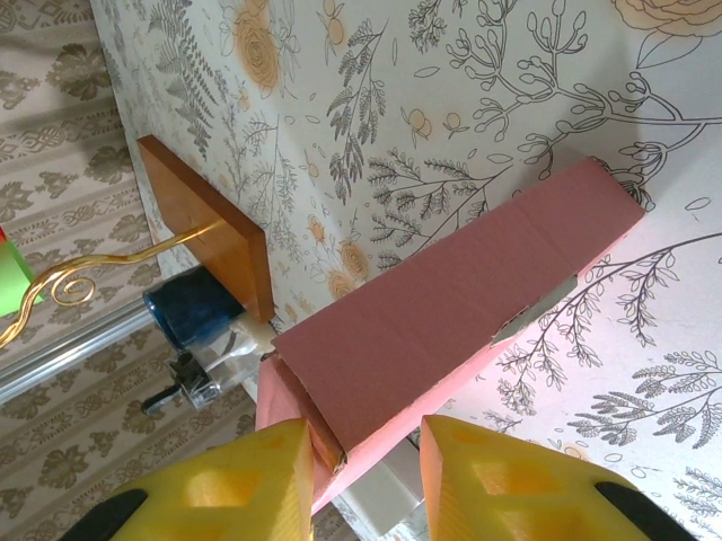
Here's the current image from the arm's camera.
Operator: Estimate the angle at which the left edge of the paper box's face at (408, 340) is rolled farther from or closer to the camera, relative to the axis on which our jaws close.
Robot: closer by 14 degrees
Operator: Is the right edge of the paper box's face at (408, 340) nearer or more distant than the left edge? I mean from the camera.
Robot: more distant
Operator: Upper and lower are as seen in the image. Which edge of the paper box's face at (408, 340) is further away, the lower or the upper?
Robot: upper
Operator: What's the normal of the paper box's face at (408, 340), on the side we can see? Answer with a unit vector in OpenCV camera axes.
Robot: x=0.23, y=-0.49, z=-0.84
